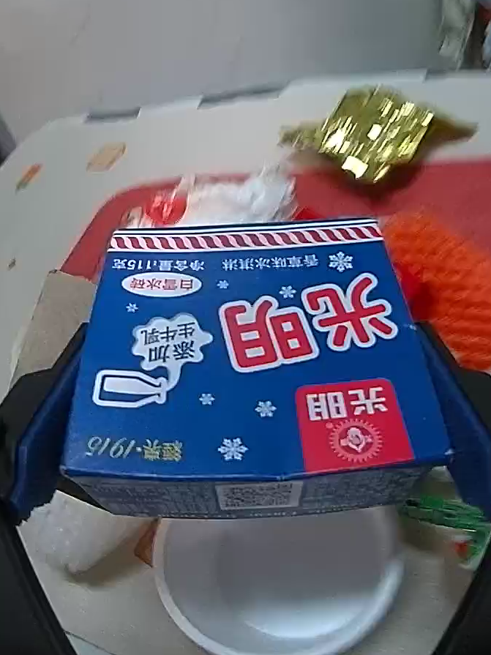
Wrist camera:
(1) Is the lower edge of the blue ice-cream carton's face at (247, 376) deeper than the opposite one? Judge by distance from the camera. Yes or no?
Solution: no
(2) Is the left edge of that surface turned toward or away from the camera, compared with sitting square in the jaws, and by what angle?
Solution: 1° toward
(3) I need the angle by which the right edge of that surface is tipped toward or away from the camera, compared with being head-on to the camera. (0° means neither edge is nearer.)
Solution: 0°
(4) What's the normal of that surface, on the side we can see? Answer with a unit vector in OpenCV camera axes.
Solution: (0.00, -0.65, -0.76)
